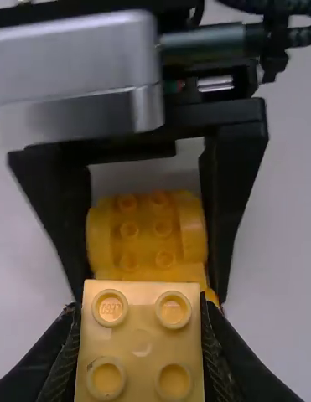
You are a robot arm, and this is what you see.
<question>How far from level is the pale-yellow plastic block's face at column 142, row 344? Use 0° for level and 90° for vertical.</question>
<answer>9 degrees</answer>
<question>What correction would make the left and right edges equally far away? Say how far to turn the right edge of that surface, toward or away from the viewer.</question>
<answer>turn it 3 degrees away from the viewer</answer>
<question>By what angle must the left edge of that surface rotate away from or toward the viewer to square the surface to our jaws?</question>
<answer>turn it 5 degrees toward the viewer</answer>
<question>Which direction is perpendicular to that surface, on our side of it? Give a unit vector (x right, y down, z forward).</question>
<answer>(-0.02, -0.39, -0.92)</answer>
